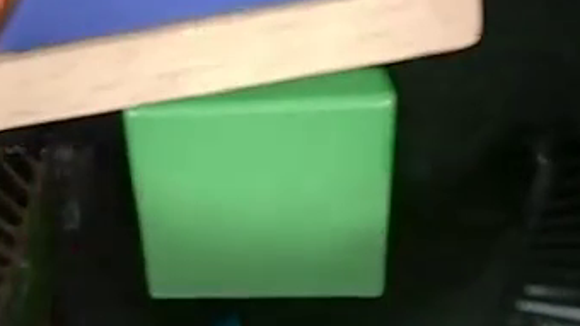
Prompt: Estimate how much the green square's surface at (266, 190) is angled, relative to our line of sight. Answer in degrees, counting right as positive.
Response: 4

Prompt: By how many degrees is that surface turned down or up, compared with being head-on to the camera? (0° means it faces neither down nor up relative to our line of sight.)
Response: Down by 39°.

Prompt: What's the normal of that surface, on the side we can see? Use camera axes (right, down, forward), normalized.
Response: x=0.08, y=0.60, z=-0.80

